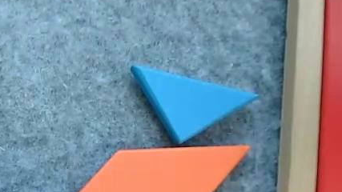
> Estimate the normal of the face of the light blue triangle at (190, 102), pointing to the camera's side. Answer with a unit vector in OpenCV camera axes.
x=0.20, y=-0.24, z=-0.95
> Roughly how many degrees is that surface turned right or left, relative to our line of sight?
right by 15 degrees
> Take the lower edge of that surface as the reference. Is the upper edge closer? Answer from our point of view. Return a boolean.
false
